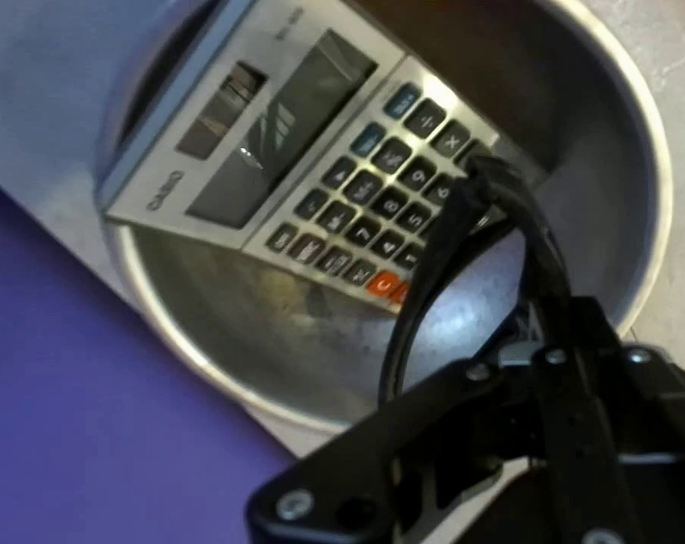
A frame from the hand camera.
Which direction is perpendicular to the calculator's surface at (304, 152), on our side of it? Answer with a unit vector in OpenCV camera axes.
(0.27, 0.74, -0.62)
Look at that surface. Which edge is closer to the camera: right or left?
left
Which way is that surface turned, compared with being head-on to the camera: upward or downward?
down
